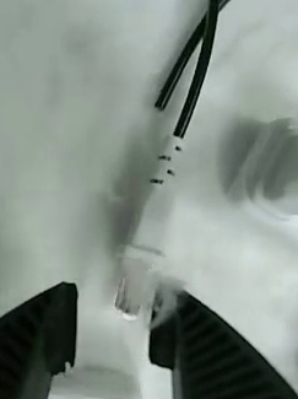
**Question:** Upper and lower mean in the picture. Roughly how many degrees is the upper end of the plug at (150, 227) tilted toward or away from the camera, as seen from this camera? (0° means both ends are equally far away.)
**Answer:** away from the camera by 5°

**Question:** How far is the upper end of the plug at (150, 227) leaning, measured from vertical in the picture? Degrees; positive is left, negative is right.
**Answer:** -16

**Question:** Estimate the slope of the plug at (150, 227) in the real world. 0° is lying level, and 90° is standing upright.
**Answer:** 6°

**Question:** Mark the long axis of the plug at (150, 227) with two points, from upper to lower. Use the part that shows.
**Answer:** (176, 136) and (125, 318)

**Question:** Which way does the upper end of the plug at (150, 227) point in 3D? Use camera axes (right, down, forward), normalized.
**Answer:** [0.27, -0.95, 0.14]

